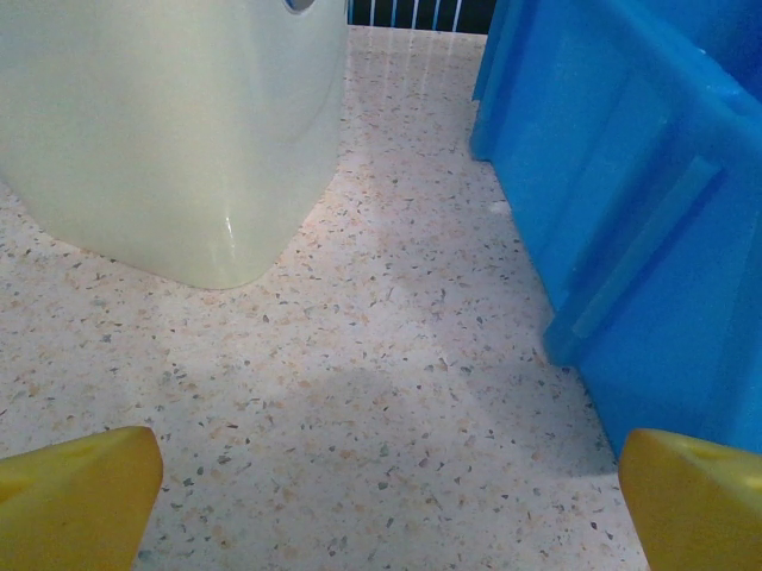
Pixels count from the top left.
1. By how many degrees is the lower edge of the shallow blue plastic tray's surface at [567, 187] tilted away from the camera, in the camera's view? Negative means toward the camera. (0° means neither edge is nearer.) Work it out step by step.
Normal (right, down, forward): [-0.99, 0.08, -0.06]
Result: 4
